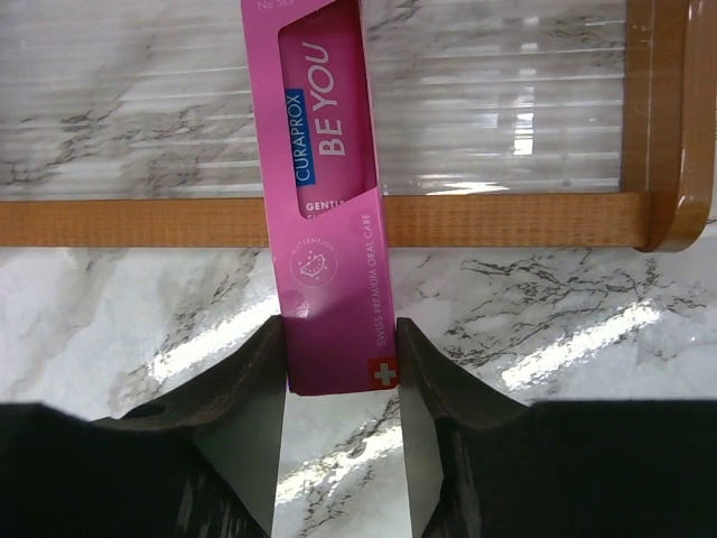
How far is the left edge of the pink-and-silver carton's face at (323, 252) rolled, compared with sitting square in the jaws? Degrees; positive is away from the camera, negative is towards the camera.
1

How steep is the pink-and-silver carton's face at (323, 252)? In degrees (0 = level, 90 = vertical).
6°.

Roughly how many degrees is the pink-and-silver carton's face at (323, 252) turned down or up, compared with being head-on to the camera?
1° down.

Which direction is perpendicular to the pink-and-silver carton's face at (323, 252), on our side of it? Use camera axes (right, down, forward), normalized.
[-0.03, 0.05, -1.00]

